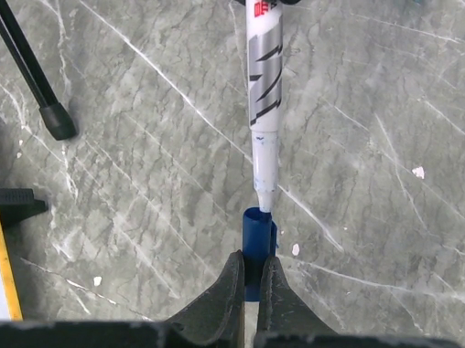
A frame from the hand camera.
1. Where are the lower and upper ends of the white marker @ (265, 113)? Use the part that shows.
(266, 211) and (263, 0)
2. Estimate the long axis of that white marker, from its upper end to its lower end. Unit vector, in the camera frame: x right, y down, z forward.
[0.05, 0.90, 0.43]
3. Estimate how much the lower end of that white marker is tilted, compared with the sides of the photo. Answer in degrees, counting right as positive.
1
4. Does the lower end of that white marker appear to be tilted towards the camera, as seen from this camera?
nope
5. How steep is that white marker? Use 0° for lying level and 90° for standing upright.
45°
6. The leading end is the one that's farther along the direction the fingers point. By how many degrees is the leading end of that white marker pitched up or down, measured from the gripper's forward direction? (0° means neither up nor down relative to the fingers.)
73° up
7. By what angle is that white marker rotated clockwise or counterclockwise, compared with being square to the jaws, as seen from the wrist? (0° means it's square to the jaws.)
0°
